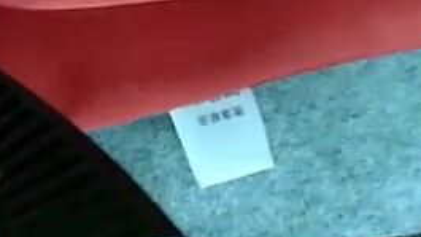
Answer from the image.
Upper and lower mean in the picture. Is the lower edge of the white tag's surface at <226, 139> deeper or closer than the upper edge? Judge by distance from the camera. deeper
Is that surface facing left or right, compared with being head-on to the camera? right
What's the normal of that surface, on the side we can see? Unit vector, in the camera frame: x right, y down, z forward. x=0.35, y=0.74, z=-0.58
